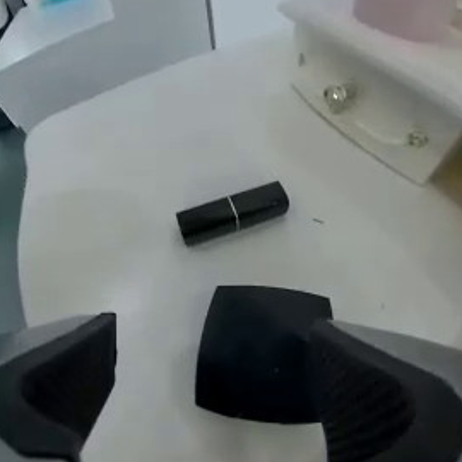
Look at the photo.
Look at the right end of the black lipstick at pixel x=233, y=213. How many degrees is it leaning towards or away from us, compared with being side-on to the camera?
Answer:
8 degrees away from us
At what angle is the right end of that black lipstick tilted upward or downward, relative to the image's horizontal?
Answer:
19 degrees upward
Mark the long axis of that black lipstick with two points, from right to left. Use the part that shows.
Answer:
x=286, y=195 and x=179, y=231
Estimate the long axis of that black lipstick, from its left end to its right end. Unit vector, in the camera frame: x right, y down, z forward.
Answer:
[0.94, -0.32, 0.10]
